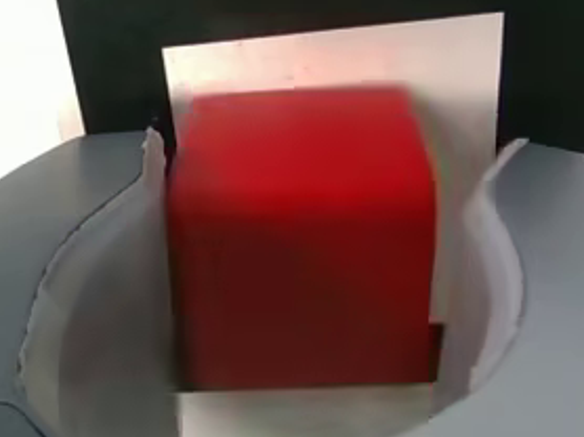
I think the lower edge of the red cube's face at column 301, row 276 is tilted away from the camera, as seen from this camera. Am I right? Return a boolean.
true
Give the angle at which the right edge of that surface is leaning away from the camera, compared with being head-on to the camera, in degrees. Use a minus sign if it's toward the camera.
4
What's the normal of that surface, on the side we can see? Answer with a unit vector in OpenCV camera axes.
x=0.06, y=0.34, z=-0.94
